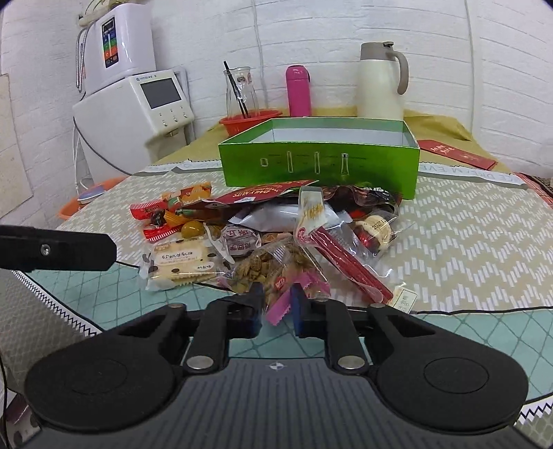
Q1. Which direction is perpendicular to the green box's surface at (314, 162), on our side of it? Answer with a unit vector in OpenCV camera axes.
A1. (-0.36, 0.54, -0.76)

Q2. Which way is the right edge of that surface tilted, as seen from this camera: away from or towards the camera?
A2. towards

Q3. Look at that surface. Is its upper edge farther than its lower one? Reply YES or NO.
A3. NO

